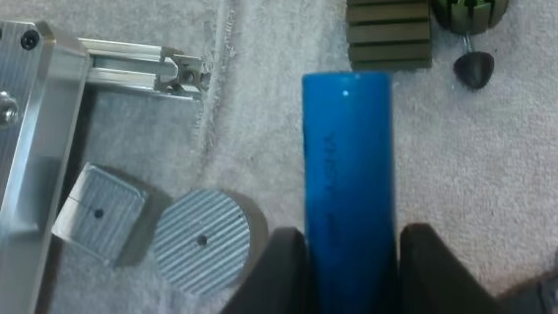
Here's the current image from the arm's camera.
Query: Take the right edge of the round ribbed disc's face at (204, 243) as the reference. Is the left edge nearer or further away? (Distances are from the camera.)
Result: further away
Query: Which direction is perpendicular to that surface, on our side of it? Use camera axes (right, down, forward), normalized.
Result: x=-0.28, y=-0.10, z=-0.95
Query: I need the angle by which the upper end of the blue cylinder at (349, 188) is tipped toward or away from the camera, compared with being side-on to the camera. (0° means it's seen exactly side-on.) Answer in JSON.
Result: {"direction": "toward", "degrees": 7}
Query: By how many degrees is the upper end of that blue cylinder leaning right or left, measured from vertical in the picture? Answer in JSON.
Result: {"direction": "left", "degrees": 2}
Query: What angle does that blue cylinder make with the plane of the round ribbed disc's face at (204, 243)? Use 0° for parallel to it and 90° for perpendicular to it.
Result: 10°
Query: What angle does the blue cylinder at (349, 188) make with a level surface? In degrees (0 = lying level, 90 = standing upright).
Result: 10°
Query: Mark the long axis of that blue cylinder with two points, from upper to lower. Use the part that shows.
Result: (344, 72) and (355, 313)
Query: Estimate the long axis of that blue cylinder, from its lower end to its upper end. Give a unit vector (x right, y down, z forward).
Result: x=-0.04, y=-1.00, z=-0.06
